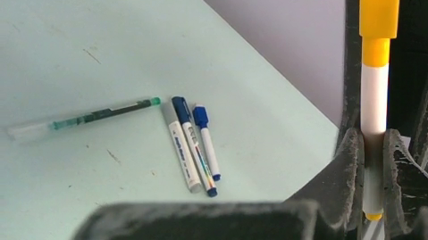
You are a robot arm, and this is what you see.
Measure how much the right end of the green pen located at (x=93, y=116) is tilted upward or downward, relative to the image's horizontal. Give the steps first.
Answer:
Ends: right (x=160, y=100); left (x=9, y=136)
Result: 13 degrees upward.
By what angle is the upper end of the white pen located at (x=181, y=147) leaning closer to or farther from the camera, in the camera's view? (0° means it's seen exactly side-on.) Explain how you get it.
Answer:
Ends: upper (x=165, y=102); lower (x=197, y=191)
Axis, lower to upper (right, down, forward): (-0.31, -0.80, 0.51)
Result: 29 degrees farther from the camera.
